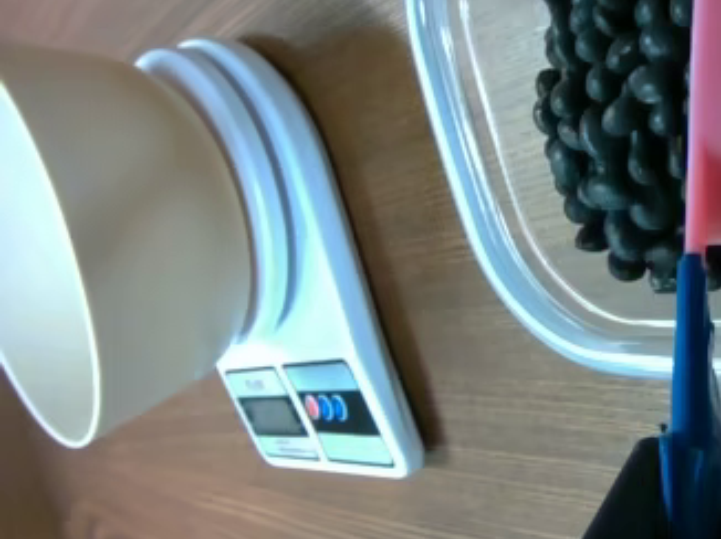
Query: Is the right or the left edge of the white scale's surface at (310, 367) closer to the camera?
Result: right
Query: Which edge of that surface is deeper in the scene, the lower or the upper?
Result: lower
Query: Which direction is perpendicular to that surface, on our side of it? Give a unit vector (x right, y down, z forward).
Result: (-0.80, 0.36, -0.48)
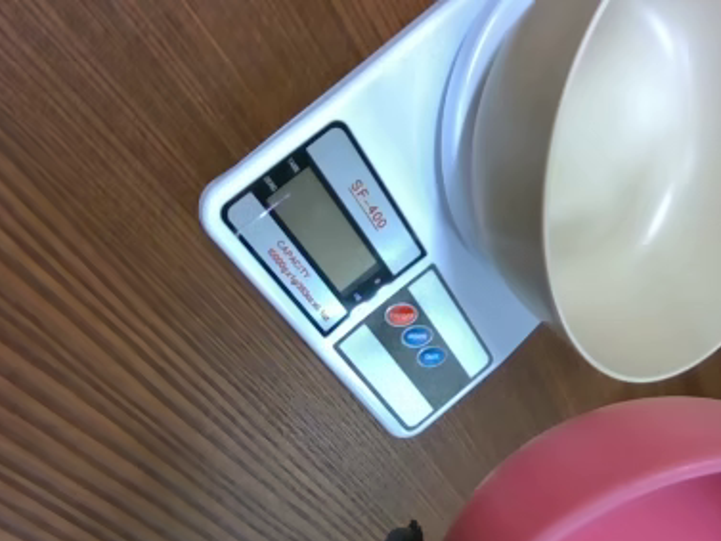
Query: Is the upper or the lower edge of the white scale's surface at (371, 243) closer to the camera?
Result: upper
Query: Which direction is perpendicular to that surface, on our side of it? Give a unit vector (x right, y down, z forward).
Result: (0.38, 0.32, -0.87)
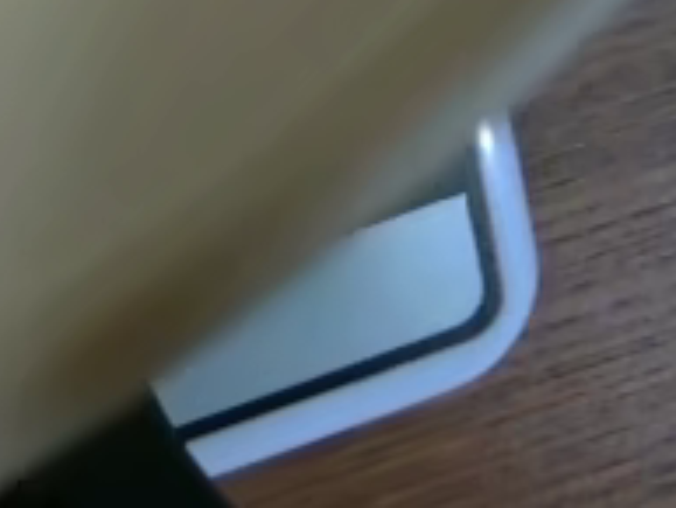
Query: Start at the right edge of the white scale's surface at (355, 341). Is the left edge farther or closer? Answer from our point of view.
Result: closer
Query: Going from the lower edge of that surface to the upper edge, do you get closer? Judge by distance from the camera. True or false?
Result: true
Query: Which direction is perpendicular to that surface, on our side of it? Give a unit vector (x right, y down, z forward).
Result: (0.40, 0.42, -0.82)
